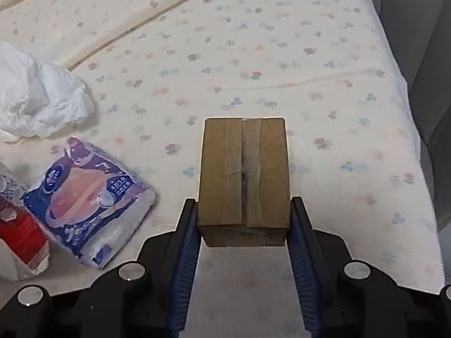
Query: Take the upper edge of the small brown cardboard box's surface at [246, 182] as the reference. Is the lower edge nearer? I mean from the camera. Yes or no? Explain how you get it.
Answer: Normal (right, down, forward): (-0.06, -0.44, -0.90)
Result: Yes.
